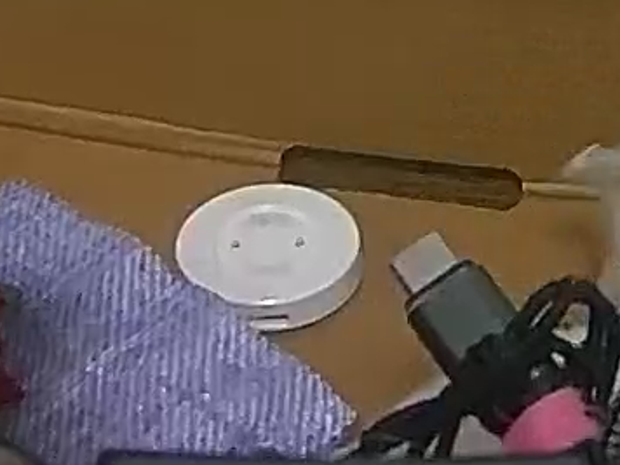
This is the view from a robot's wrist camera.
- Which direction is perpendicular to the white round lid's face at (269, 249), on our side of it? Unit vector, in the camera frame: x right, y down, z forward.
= (-0.05, -0.72, -0.69)
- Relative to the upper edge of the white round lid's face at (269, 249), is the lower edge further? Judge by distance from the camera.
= No.
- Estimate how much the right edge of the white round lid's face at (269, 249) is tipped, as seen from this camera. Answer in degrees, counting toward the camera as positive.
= 6
